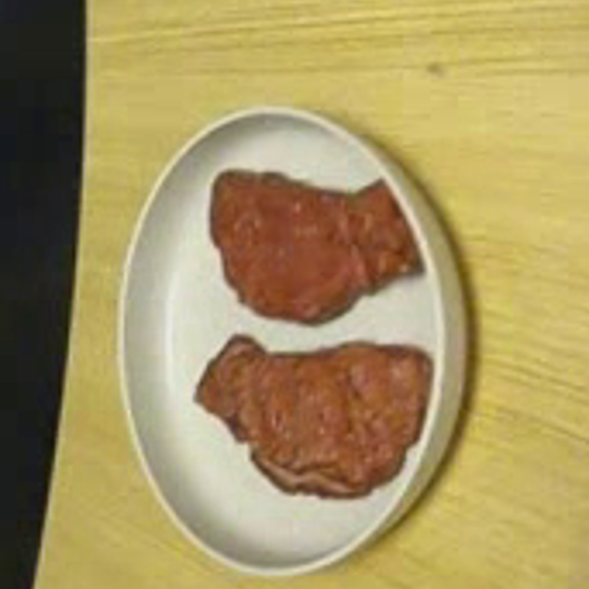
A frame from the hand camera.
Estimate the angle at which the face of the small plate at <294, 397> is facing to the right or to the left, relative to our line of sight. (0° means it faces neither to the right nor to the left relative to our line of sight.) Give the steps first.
Normal (right, down, forward): [-0.73, -0.02, -0.68]
Result: left by 47 deg
